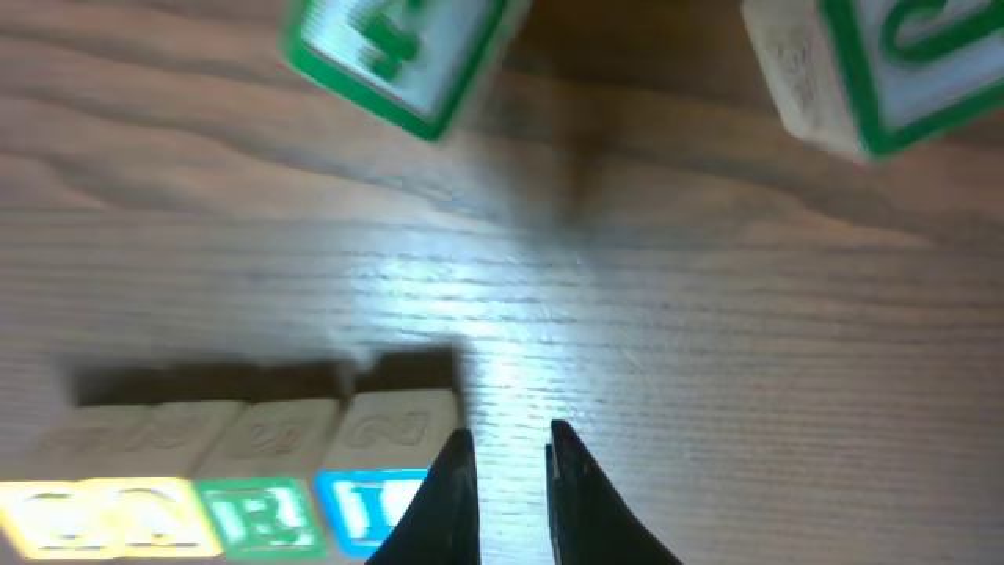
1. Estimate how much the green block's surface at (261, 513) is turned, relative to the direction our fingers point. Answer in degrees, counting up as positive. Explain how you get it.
Normal (right, down, forward): (-0.08, 0.38, -0.92)
Fingers: (0.00, -0.42, 0.91)
Result: 2
